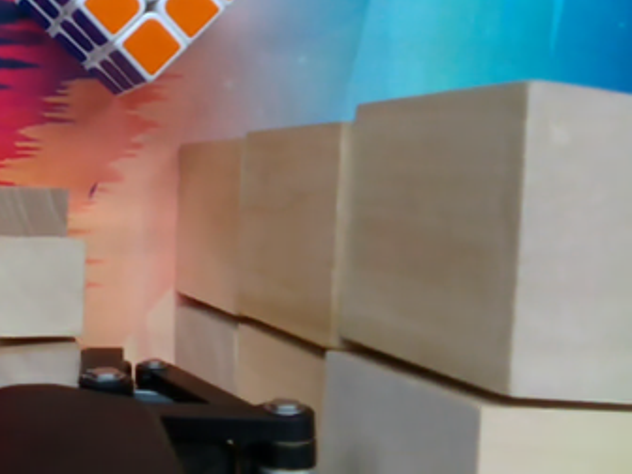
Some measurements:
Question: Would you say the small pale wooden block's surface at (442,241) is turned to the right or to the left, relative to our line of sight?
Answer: to the left

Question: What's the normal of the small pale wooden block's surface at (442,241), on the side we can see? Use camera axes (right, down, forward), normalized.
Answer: [-0.87, -0.05, -0.49]

